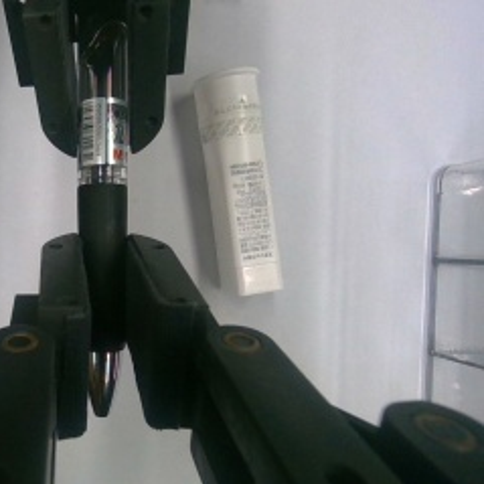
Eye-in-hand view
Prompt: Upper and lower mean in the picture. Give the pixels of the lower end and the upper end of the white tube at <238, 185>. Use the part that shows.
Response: <253, 294> and <221, 73>

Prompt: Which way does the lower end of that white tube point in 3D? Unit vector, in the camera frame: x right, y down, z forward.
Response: x=0.13, y=0.98, z=0.13

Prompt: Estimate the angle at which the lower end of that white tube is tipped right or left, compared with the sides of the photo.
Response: right by 8 deg

